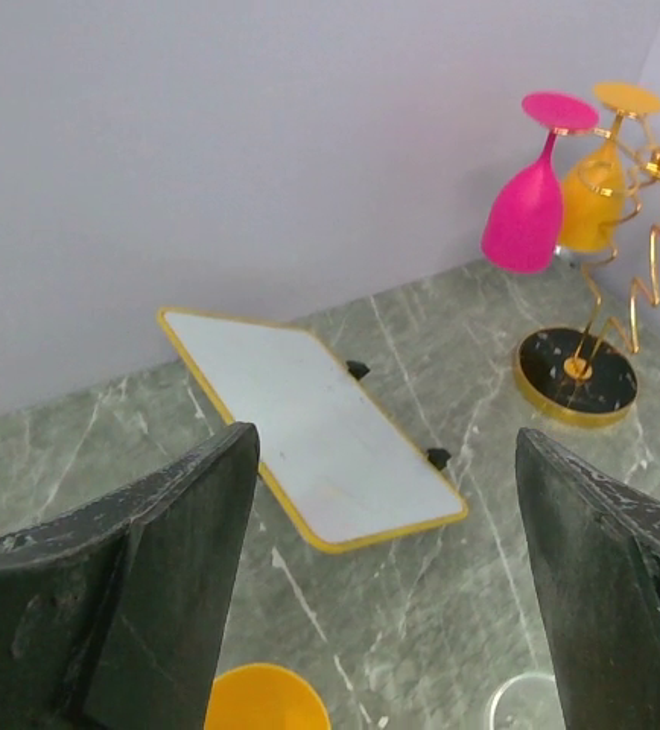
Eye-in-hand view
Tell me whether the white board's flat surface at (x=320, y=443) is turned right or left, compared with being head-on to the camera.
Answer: right
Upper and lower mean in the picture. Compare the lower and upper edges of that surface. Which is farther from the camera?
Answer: upper
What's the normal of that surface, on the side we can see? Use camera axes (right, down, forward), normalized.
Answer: [0.49, -0.78, -0.39]
